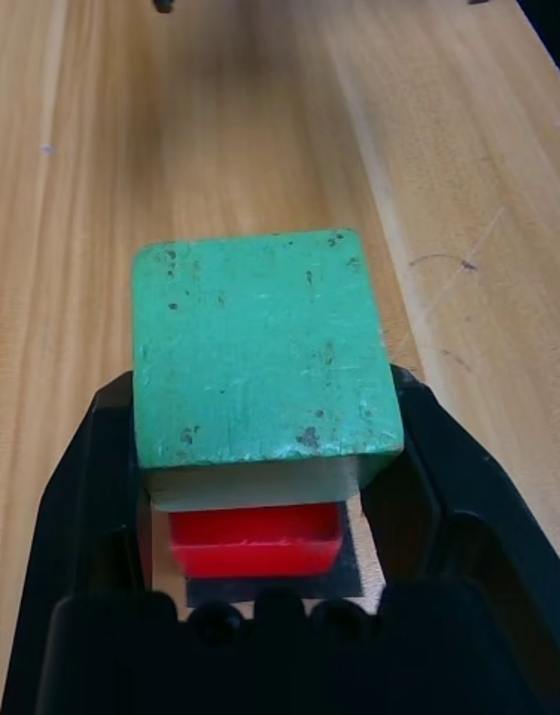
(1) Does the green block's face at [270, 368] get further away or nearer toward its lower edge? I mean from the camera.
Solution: nearer
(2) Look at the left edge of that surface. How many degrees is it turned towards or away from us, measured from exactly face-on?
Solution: 4 deg towards
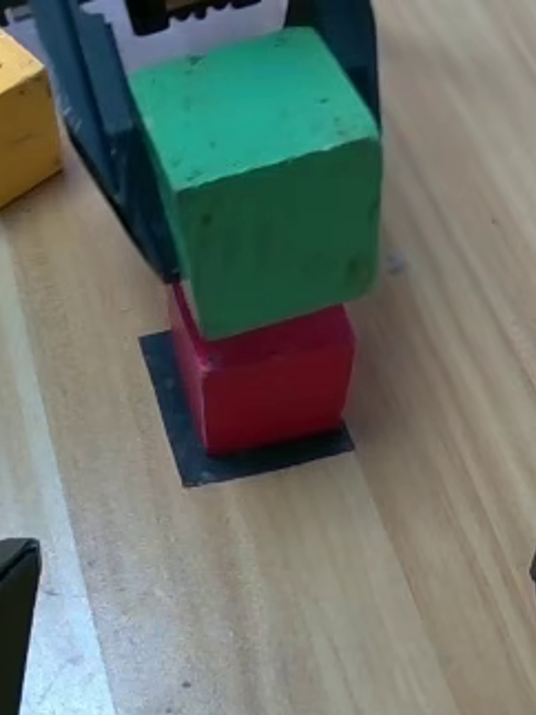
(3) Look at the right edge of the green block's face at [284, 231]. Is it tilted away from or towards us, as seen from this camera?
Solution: away
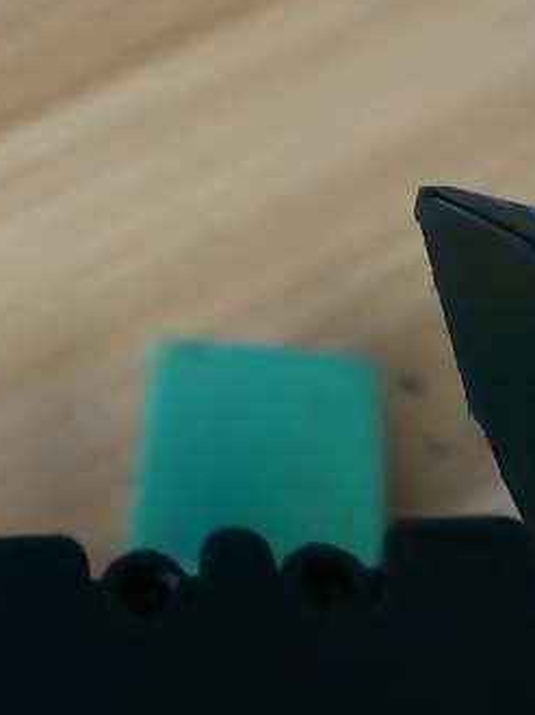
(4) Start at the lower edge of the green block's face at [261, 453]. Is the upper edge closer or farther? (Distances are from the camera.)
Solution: farther
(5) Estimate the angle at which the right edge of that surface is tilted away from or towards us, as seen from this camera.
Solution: 1 deg away
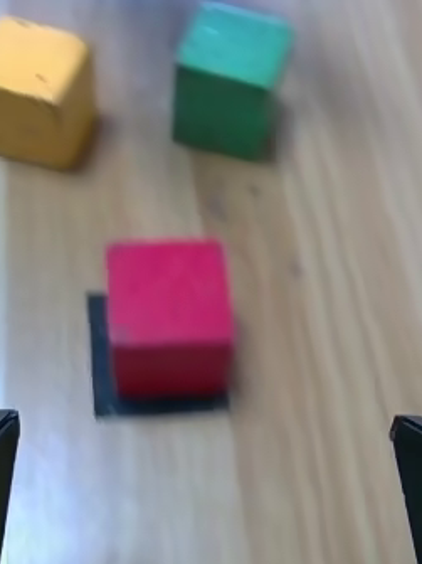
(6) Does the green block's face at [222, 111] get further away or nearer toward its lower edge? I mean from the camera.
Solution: further away
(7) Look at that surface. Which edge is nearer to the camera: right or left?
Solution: right
